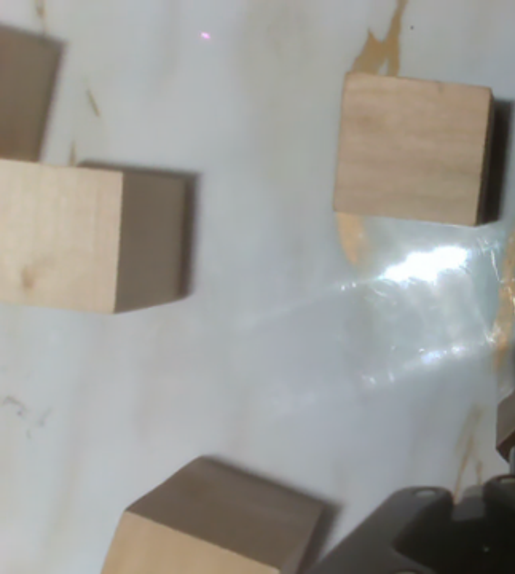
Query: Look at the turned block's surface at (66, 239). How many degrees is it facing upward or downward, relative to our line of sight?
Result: 3 degrees down
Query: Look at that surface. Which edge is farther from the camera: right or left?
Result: left
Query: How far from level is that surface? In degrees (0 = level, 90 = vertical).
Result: 3 degrees
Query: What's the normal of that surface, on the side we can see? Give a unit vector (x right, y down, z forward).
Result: (-0.31, 0.10, -0.95)
